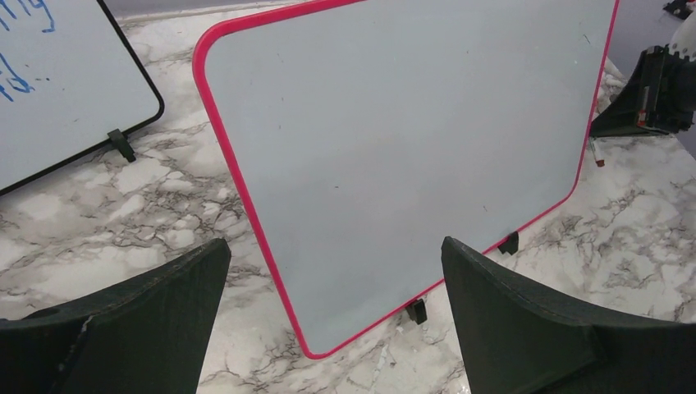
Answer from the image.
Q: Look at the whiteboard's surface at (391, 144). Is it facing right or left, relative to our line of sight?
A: right
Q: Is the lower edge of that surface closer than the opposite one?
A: no
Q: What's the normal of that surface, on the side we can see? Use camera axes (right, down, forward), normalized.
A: (0.52, 0.40, -0.76)
